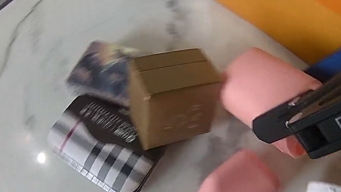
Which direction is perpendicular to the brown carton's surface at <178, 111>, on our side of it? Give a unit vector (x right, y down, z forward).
x=0.27, y=0.63, z=-0.72
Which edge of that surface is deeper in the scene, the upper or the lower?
Lower
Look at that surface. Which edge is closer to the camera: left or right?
Left
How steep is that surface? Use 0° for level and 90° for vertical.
78°
